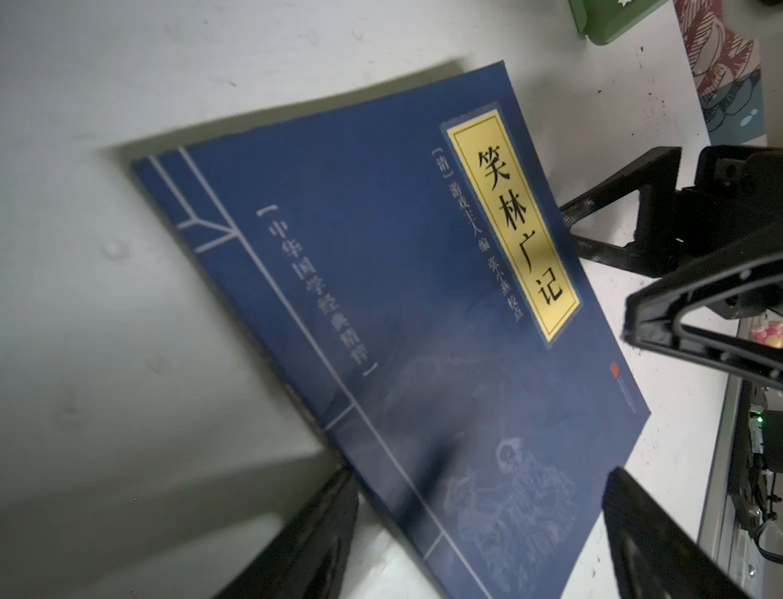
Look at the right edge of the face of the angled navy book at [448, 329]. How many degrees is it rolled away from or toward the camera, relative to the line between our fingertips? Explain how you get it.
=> Normal (right, down, forward): x=0.44, y=-0.10, z=-0.89
Line between the fingertips: x=0.97, y=0.00, z=-0.25
Result: away by 40°
